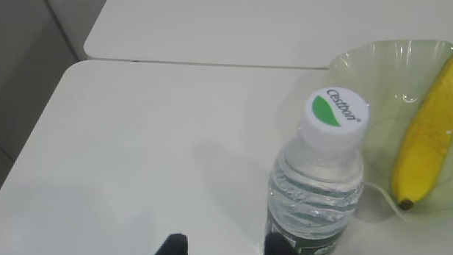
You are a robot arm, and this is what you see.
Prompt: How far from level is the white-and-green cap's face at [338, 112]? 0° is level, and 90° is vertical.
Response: 2 degrees

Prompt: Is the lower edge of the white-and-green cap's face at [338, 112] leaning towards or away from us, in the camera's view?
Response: towards us

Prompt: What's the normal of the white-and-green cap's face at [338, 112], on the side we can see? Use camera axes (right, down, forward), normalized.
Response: (-0.08, -0.63, -0.77)

